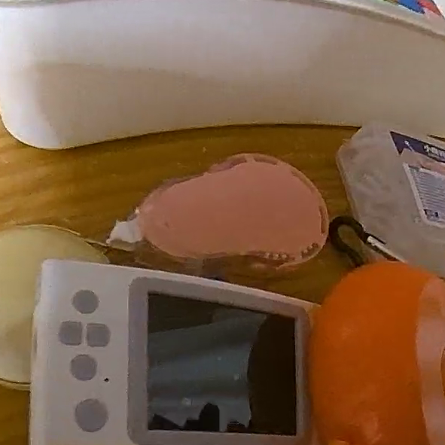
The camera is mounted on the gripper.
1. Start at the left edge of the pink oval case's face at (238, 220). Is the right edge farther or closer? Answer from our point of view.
farther
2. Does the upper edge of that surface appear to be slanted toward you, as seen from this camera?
no
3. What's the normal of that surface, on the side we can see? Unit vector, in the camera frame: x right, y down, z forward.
x=0.29, y=-0.45, z=-0.85
